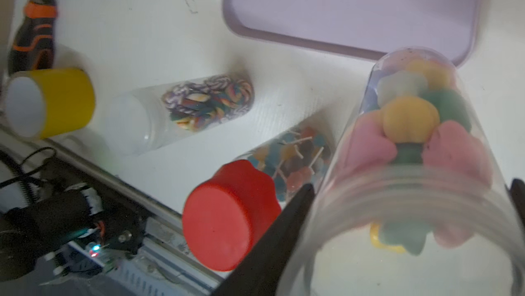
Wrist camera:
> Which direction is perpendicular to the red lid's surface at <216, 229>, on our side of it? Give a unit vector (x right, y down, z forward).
[-0.59, 0.31, -0.74]
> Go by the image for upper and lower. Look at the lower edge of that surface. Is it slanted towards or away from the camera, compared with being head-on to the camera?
away
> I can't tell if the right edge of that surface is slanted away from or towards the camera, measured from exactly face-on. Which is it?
towards
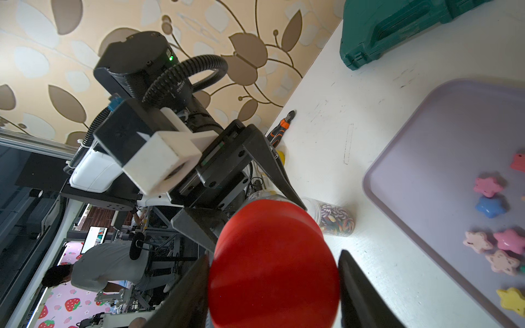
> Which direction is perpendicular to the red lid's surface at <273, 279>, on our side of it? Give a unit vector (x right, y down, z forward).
[-0.07, -0.18, -0.98]
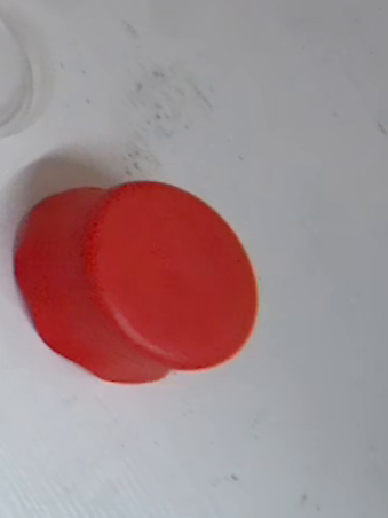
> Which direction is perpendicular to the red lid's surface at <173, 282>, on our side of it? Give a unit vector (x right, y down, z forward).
[0.71, -0.18, -0.68]
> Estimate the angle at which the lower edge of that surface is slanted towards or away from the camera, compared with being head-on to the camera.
towards by 13°
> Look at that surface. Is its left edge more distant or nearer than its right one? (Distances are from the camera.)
nearer
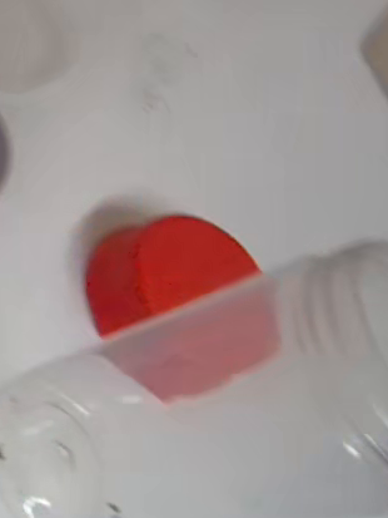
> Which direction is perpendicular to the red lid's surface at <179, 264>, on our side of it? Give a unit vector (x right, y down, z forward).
[0.53, -0.37, -0.76]
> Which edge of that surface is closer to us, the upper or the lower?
lower
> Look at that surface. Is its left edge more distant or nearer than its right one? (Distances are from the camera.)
nearer
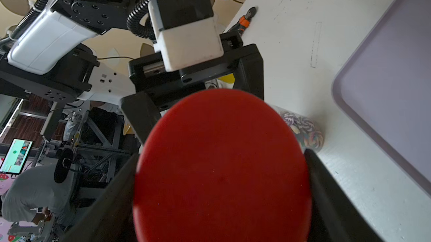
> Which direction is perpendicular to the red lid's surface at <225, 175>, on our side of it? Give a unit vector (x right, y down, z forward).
[-0.04, -0.15, -0.99]
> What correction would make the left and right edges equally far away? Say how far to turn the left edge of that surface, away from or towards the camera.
0°
